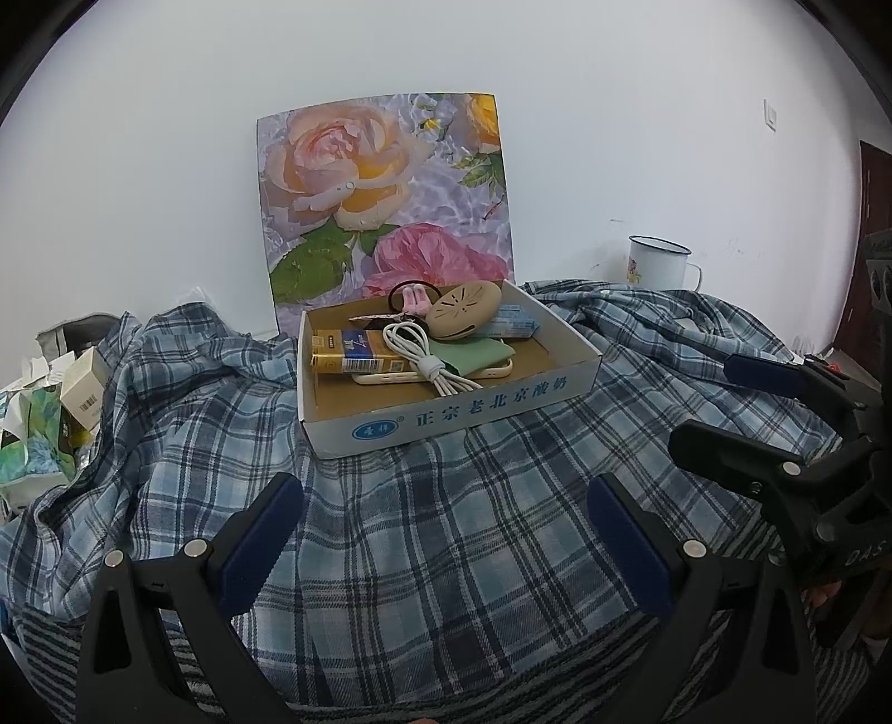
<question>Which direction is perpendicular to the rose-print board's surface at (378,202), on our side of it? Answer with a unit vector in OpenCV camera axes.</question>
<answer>x=0.21, y=0.28, z=-0.94</answer>
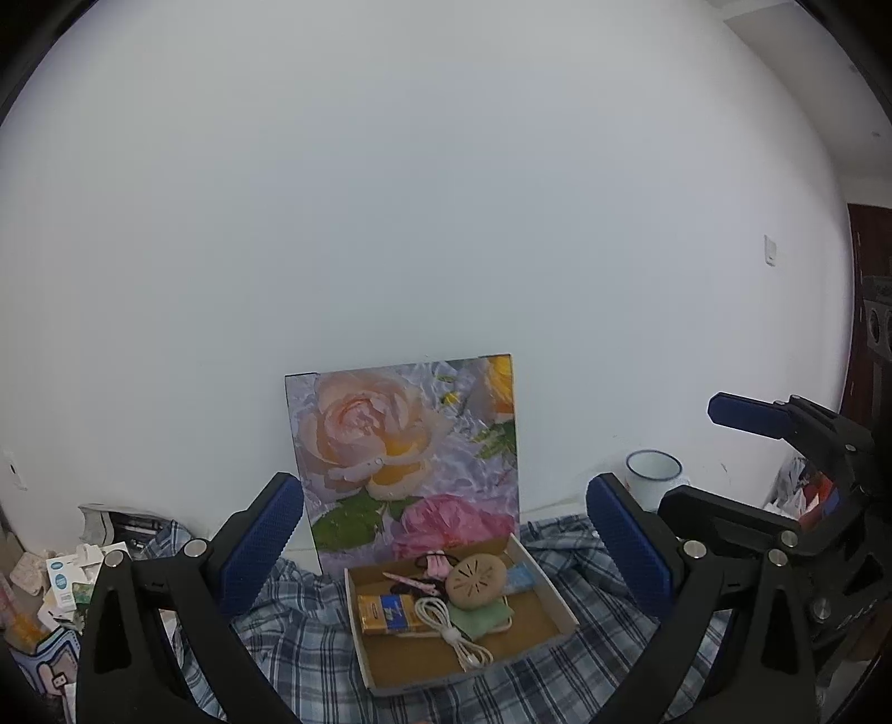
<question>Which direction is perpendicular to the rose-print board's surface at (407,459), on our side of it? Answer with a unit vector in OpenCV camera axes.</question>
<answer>x=0.18, y=-0.03, z=-0.98</answer>
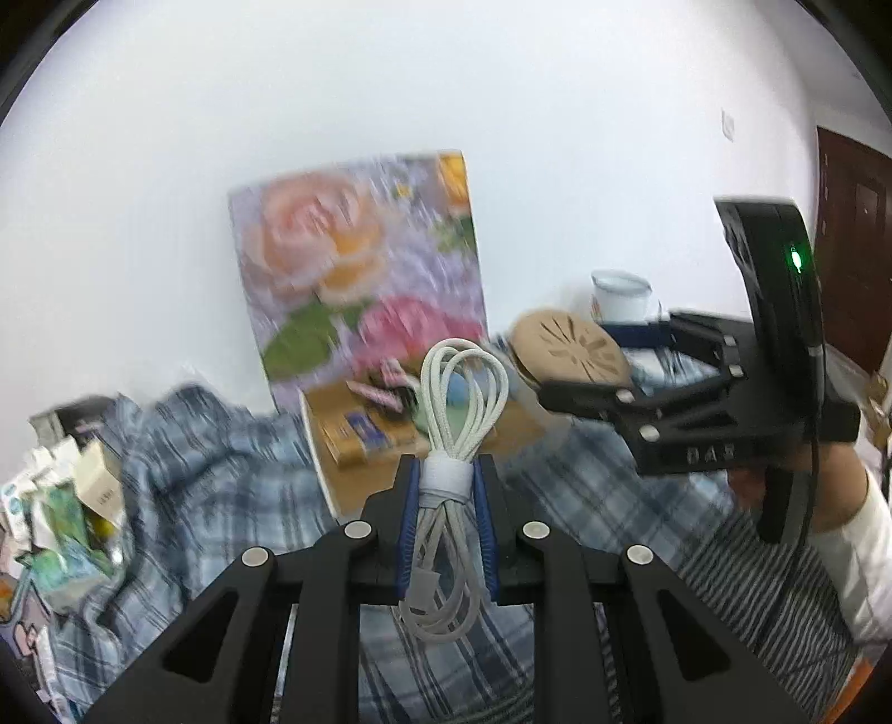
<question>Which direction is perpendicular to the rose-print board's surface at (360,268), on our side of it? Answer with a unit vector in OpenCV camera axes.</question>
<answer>x=0.33, y=0.25, z=-0.91</answer>
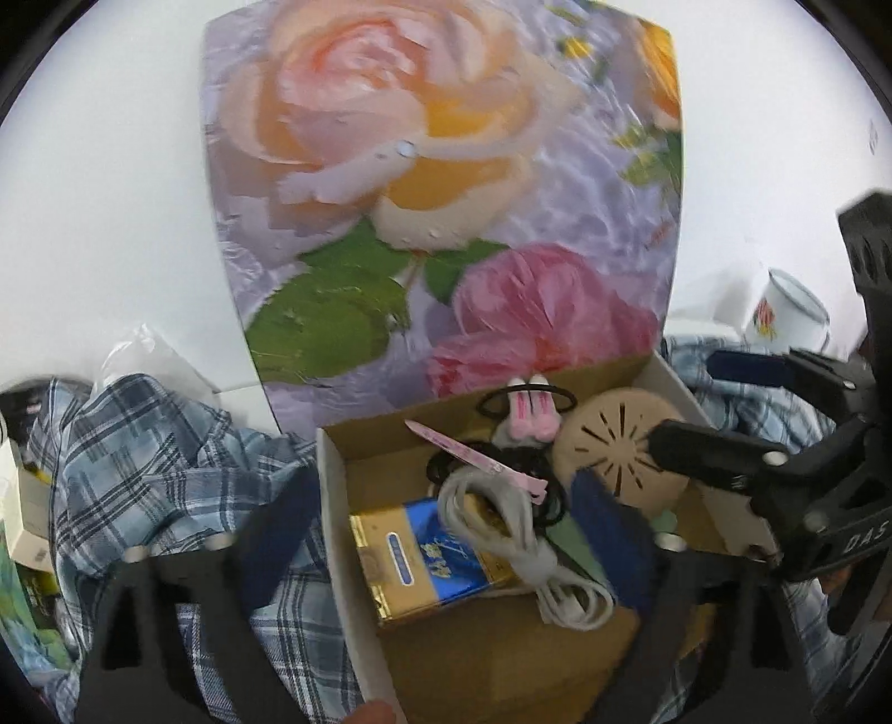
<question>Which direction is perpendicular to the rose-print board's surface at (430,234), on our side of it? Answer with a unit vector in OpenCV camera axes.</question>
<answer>x=0.17, y=0.48, z=-0.86</answer>
